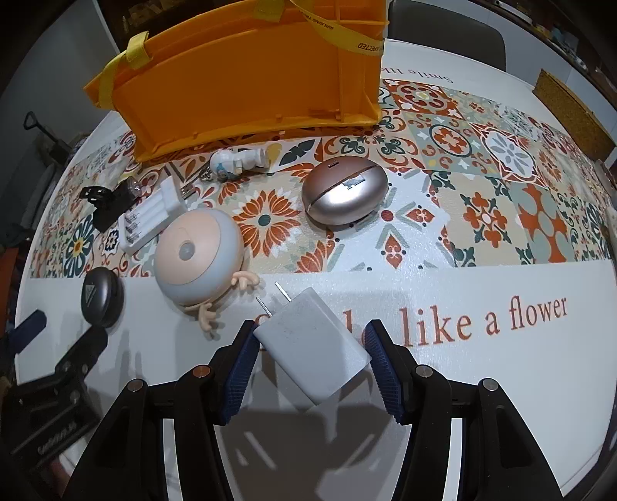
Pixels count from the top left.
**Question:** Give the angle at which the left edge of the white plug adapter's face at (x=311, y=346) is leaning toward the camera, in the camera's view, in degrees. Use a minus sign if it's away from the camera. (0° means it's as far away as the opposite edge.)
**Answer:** -3

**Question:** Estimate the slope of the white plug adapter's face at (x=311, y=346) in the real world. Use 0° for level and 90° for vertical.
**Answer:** 4°

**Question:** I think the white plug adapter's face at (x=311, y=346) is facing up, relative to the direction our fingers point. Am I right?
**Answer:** yes

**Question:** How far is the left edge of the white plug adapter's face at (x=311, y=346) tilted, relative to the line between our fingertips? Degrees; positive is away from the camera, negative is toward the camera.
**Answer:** 3

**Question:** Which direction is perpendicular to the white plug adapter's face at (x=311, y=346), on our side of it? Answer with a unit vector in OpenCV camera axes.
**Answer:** (-0.05, -0.39, -0.92)

